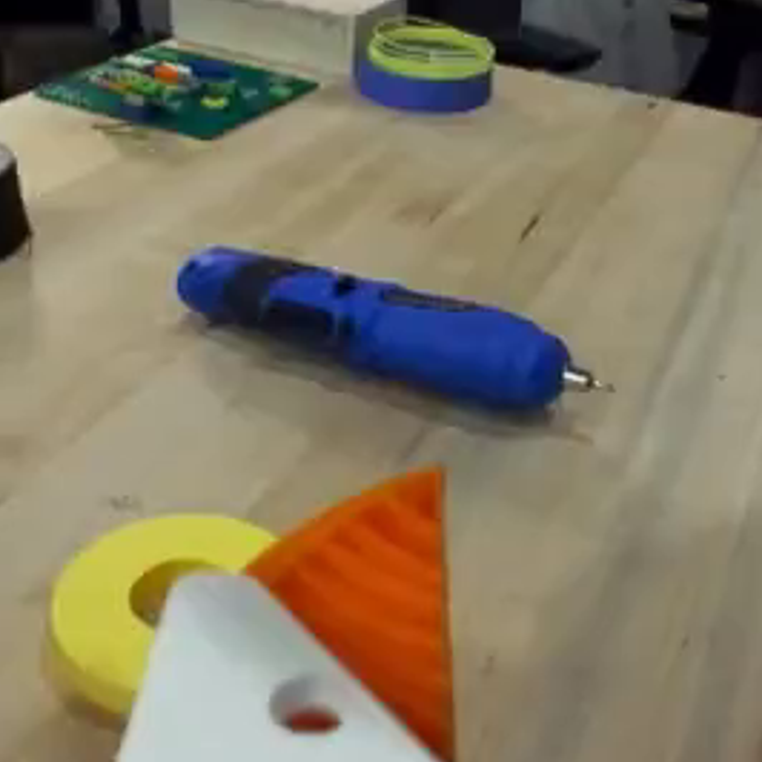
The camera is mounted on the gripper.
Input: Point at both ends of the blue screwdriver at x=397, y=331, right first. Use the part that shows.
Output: x=607, y=391 and x=180, y=269
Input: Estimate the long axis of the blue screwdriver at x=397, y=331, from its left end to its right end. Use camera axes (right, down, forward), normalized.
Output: (0.89, 0.27, -0.37)
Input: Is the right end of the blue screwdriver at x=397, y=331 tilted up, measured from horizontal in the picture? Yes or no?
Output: No.
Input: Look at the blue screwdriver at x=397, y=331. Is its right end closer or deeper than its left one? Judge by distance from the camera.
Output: Closer.
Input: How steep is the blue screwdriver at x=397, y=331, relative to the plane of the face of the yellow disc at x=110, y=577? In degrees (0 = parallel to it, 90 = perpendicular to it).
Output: 1°.
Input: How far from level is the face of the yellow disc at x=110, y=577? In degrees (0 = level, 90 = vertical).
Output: 1°.
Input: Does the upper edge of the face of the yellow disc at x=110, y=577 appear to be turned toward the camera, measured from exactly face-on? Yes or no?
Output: No.
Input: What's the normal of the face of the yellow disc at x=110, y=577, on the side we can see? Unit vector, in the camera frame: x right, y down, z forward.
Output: (0.05, -0.84, -0.54)
